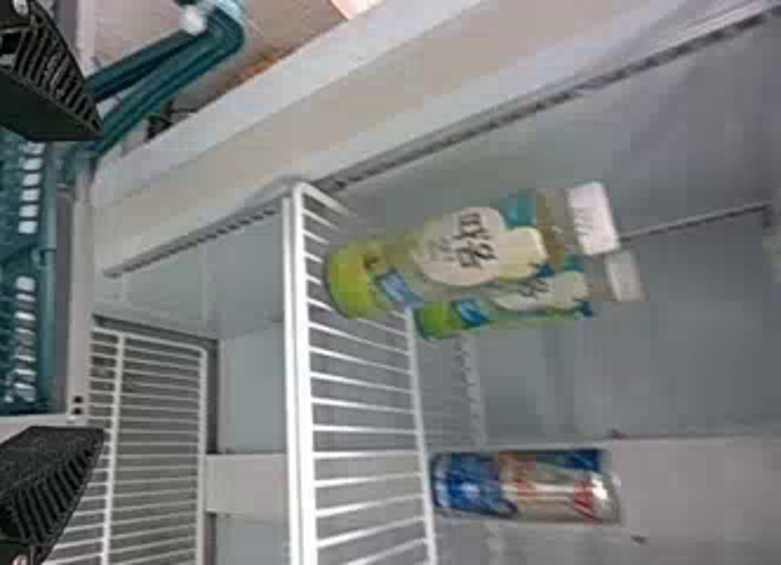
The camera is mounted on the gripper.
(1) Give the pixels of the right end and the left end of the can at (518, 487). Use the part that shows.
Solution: (615, 489) and (432, 484)
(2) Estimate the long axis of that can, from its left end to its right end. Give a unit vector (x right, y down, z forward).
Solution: (0.88, -0.21, -0.43)
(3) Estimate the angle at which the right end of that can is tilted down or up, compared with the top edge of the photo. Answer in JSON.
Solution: {"direction": "down", "degrees": 1}
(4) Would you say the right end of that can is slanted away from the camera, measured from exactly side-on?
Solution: Nope
